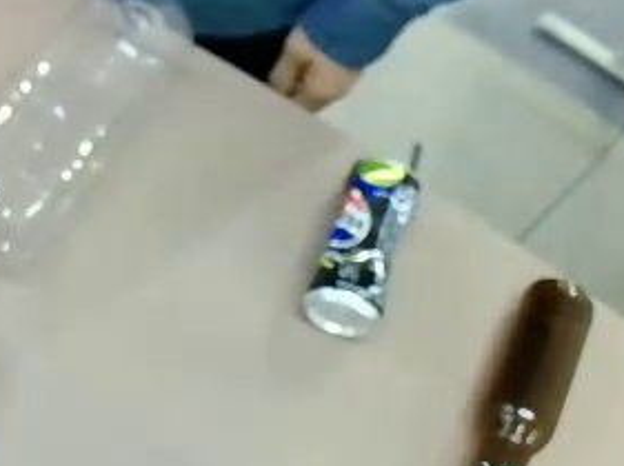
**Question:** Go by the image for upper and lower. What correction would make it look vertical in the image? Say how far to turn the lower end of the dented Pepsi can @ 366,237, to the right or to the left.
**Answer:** turn it to the right by 21°

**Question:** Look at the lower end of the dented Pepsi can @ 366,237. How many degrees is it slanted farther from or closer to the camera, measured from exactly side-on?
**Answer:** closer to the camera by 31°

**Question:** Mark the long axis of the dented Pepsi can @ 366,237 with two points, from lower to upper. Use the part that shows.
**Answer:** 329,332 and 402,141

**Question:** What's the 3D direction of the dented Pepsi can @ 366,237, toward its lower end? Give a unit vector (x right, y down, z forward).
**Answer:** [-0.34, 0.80, -0.49]

